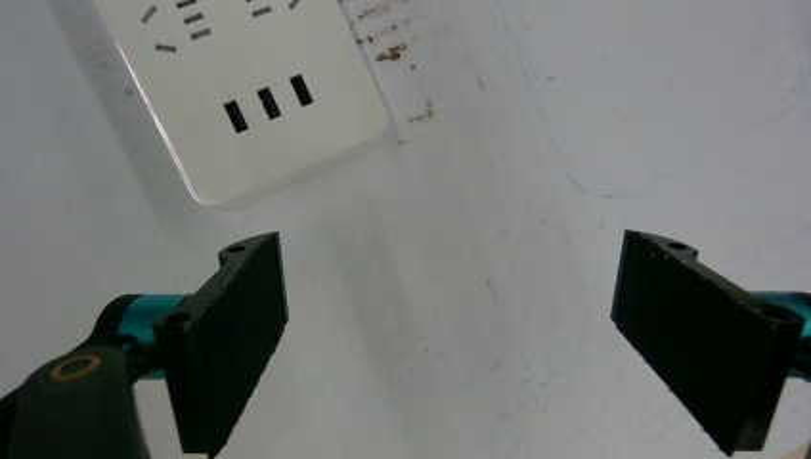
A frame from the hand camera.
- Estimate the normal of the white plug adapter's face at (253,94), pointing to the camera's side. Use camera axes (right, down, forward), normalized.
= [0.16, 0.03, -0.99]
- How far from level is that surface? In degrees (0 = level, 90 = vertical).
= 0°.
